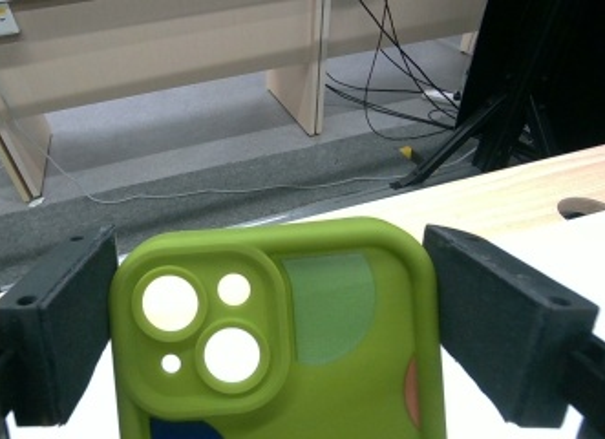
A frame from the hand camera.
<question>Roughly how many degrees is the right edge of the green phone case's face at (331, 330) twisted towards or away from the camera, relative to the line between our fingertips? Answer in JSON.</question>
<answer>{"direction": "away", "degrees": 2}</answer>
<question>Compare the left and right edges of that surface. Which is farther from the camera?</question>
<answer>right</answer>
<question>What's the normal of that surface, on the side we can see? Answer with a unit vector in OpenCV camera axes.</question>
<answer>(0.21, 0.01, -0.98)</answer>
